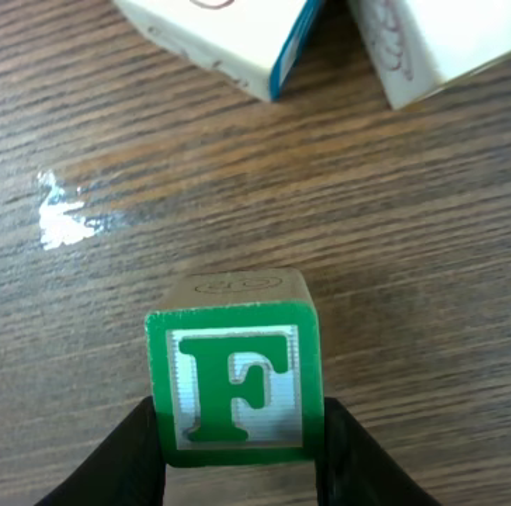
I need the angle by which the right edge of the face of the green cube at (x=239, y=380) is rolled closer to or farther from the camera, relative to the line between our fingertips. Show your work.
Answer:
Normal (right, down, forward): x=-0.02, y=0.12, z=-0.99
Line between the fingertips: x=1.00, y=0.01, z=0.03
Result: closer by 3°
